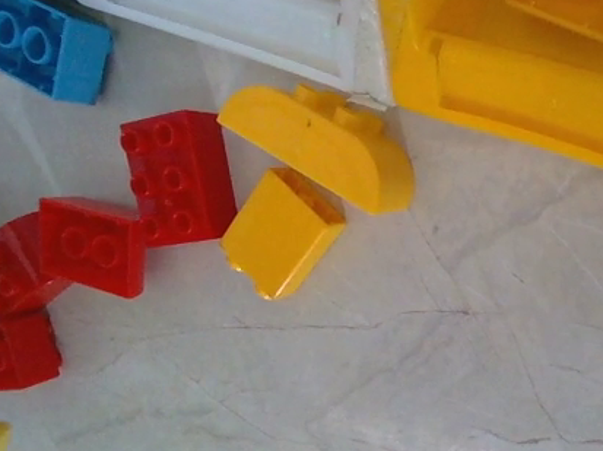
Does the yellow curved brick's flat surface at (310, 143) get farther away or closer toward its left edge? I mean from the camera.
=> farther away
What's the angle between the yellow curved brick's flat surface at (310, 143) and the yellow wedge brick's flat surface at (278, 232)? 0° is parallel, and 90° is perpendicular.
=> 2 degrees
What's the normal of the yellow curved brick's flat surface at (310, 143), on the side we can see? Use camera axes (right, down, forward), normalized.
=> (-0.52, 0.13, -0.84)
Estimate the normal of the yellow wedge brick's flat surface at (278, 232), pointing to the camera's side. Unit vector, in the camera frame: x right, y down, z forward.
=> (-0.51, 0.09, -0.85)
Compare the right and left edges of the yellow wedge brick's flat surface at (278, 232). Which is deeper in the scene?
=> left
